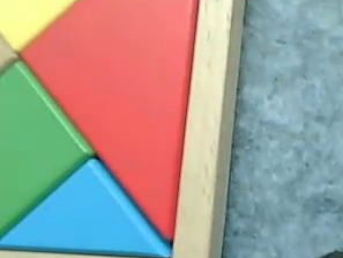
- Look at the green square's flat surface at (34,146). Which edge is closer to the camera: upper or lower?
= the lower edge
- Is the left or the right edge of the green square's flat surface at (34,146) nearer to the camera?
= the right edge
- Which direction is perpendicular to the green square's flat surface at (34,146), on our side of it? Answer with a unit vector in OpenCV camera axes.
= (-0.45, -0.21, -0.87)
